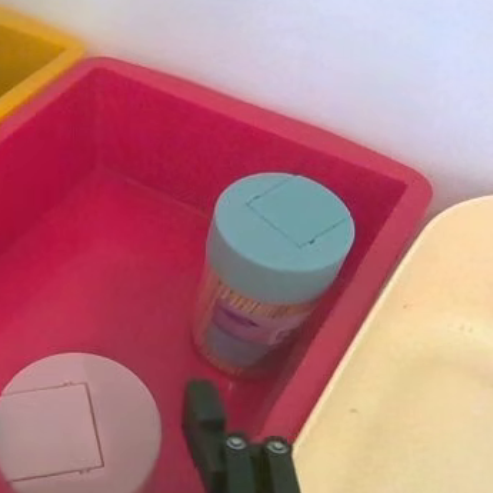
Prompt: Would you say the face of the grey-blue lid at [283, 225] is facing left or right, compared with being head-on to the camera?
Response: right

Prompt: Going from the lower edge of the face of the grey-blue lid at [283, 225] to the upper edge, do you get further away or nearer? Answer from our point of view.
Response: further away

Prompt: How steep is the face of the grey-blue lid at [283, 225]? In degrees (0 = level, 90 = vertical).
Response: 2°

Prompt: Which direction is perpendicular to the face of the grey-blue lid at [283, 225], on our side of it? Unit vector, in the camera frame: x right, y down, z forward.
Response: x=0.17, y=-0.62, z=-0.76

